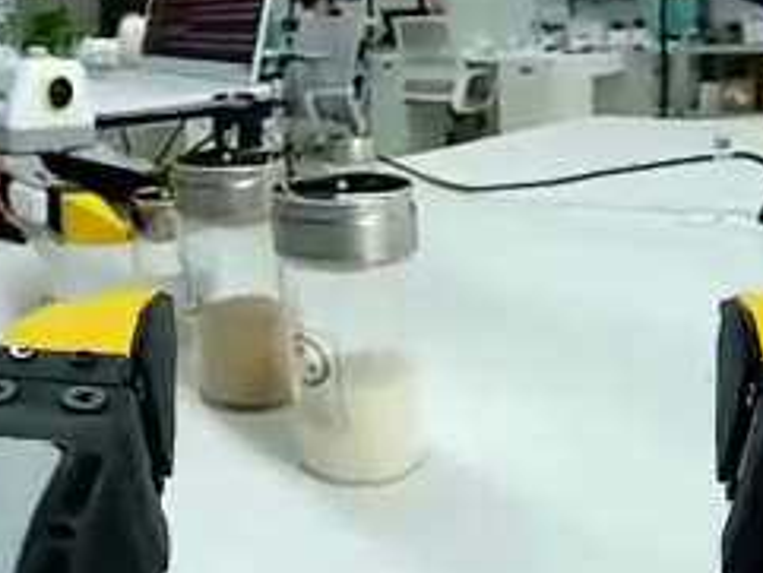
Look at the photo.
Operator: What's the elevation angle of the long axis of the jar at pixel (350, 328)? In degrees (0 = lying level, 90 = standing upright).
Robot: 88°
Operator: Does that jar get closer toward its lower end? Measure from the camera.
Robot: no
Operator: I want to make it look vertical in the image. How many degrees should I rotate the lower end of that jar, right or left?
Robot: turn it left by 7°
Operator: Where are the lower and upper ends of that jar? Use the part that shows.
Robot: (370, 481) and (335, 173)
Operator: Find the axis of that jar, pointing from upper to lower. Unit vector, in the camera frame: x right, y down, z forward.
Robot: (0.07, 0.92, 0.40)
